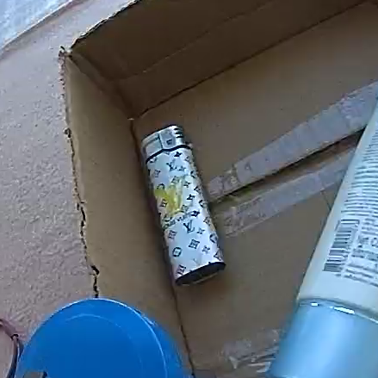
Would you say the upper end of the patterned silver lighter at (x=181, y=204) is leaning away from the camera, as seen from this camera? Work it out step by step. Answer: Ends: upper (x=161, y=128); lower (x=201, y=281)
Axis, lower to upper (right, down, forward): x=-0.22, y=-0.78, z=0.59
Result: yes
